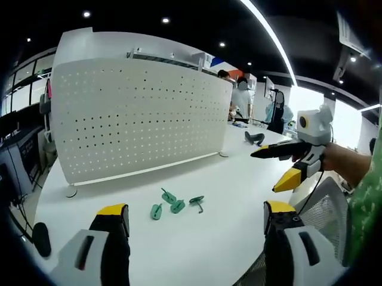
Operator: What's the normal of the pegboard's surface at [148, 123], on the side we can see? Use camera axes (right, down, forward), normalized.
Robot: x=0.60, y=0.33, z=-0.72
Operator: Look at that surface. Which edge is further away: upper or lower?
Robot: the lower edge
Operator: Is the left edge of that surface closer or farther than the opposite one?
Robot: closer
